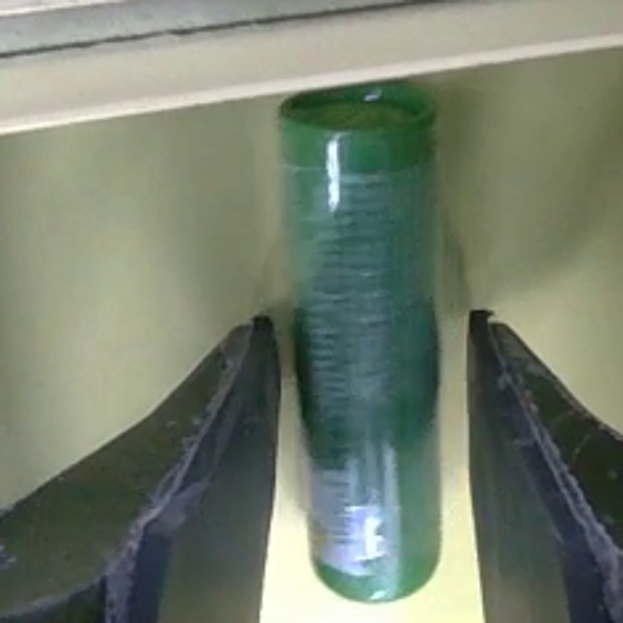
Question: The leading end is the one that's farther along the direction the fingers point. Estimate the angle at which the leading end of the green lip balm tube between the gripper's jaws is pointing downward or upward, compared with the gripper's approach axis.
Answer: Up by 61 degrees

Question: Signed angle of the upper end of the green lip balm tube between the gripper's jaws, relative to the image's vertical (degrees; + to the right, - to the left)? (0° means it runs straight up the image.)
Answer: -2

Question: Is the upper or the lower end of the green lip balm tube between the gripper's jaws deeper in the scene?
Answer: Lower

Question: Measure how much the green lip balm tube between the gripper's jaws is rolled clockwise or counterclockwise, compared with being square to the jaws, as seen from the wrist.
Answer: CCW by 2 degrees

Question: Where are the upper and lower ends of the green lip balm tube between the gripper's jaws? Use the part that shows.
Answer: x=356, y=86 and x=376, y=601

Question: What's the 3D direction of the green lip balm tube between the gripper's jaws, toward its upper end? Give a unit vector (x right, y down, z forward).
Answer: [-0.05, -0.89, -0.45]

